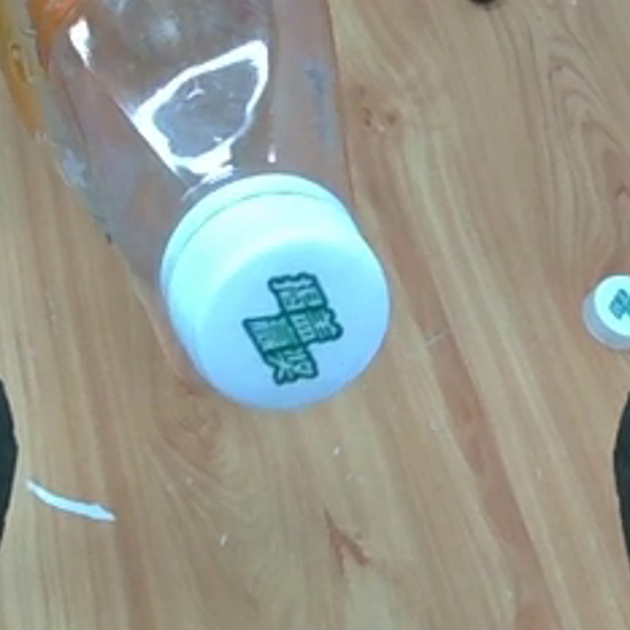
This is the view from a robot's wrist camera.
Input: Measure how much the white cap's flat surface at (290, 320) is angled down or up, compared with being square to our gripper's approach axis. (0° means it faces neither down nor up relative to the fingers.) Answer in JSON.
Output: {"direction": "up", "degrees": 29}
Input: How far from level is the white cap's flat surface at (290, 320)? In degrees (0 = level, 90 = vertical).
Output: 50 deg.
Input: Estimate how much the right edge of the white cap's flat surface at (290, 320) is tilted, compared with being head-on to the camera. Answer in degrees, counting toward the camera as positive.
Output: -8
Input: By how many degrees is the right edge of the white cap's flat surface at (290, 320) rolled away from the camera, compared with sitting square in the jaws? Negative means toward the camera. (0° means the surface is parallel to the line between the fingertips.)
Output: 11
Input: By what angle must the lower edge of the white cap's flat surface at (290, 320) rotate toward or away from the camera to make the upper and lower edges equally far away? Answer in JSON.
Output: {"turn": "toward", "degrees": 24}
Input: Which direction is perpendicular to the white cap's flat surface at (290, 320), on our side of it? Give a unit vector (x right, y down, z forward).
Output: (0.14, 0.40, -0.91)
